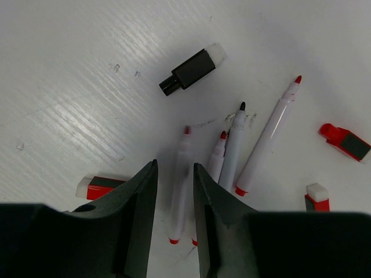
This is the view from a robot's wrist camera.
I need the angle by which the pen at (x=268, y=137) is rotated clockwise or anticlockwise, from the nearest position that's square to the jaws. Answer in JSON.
{"direction": "clockwise", "degrees": 26}

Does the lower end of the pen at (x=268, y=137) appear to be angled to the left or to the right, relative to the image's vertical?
left

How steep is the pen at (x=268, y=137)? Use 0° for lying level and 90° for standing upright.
0 deg

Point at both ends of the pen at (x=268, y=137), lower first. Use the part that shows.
(x=238, y=195) and (x=299, y=75)

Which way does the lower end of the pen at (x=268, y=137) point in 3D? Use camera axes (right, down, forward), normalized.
x=-0.38, y=0.90, z=0.22

